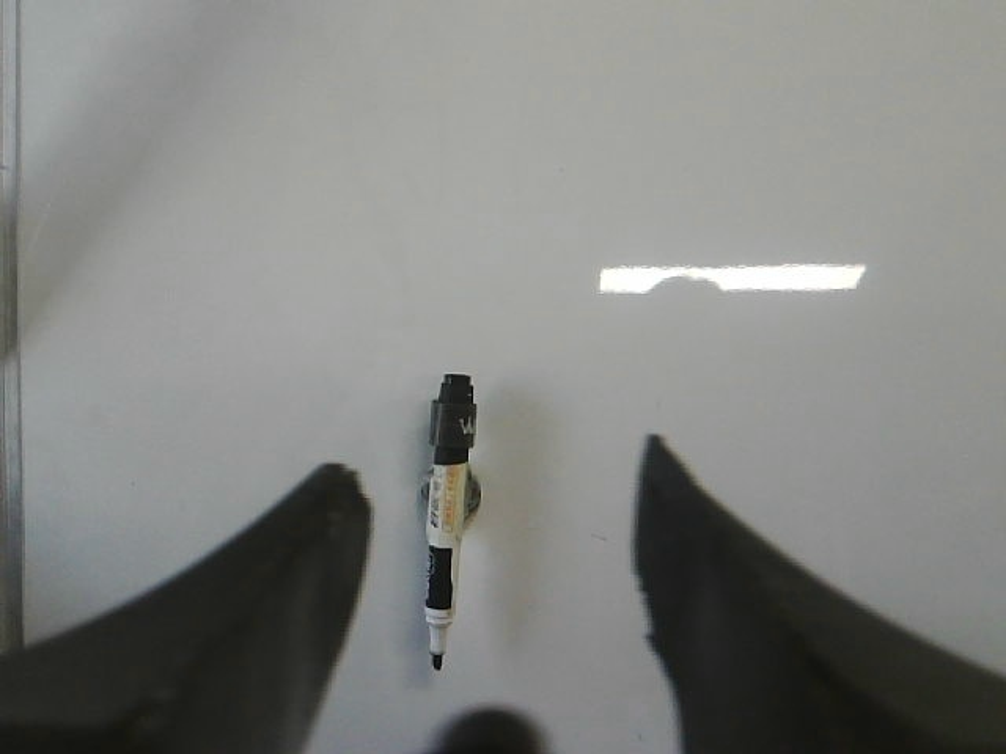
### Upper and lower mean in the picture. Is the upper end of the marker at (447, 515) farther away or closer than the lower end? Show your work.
Ends: upper (459, 374); lower (434, 669)
Axis, lower to upper (right, down, forward): x=0.08, y=-0.99, z=-0.07
Result: closer

